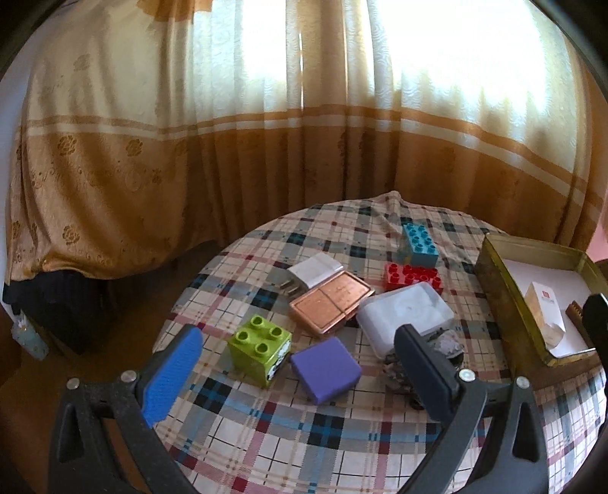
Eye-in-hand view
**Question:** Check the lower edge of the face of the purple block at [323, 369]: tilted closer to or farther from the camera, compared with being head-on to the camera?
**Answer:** closer

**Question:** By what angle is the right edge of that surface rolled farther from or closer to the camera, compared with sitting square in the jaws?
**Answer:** 1° closer

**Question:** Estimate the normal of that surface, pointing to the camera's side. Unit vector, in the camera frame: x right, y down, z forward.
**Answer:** (0.00, -0.84, -0.55)

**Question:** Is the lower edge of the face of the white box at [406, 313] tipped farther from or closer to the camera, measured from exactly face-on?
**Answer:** closer

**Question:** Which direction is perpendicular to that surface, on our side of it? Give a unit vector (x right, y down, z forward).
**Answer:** (-0.11, -0.79, -0.60)

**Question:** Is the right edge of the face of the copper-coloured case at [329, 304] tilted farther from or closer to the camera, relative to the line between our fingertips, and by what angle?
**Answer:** 2° closer

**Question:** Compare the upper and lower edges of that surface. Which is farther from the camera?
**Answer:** upper

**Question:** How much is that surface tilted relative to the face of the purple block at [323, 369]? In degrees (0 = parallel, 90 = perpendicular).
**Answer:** 3°

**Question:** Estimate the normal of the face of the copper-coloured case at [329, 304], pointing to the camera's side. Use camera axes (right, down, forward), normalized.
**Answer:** (0.00, -0.81, -0.59)

